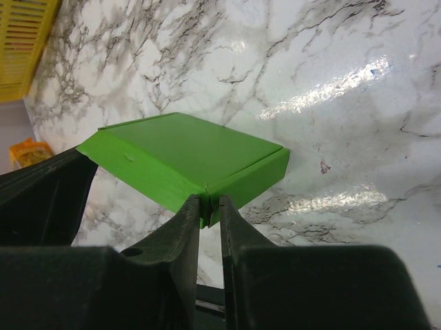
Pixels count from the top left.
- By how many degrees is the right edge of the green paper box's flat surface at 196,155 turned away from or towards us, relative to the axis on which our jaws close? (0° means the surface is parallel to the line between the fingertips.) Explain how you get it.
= Normal (right, down, forward): [0.04, -0.89, -0.46]
Line between the fingertips: [1.00, -0.01, -0.01]
Result: 3 degrees away
